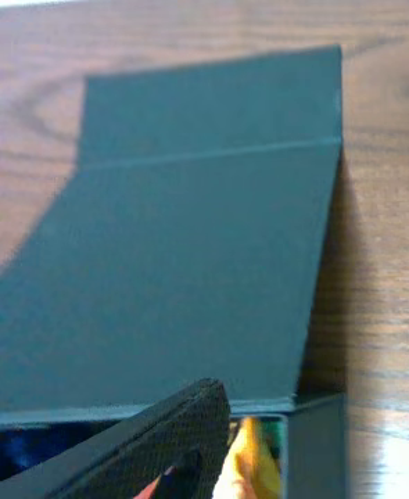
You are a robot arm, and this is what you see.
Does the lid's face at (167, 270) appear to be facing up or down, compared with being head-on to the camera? Up.
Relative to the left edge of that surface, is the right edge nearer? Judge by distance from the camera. Yes.
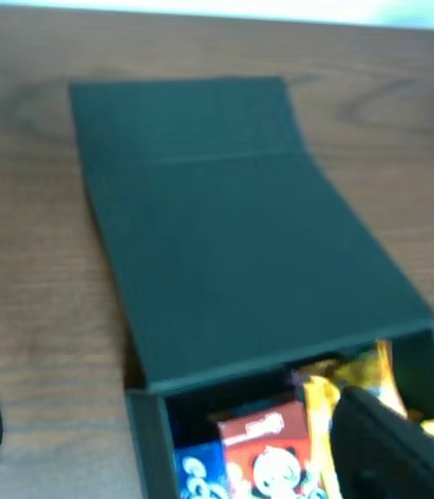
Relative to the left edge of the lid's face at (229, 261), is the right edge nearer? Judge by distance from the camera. No.
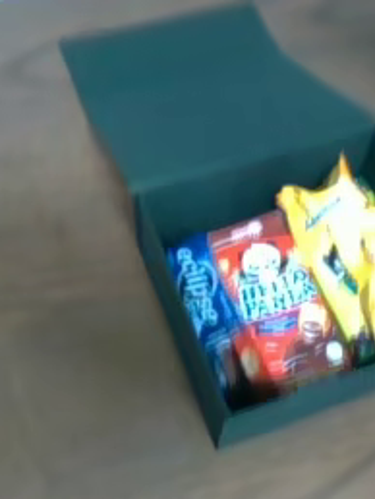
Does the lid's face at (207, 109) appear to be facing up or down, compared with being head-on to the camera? Up.
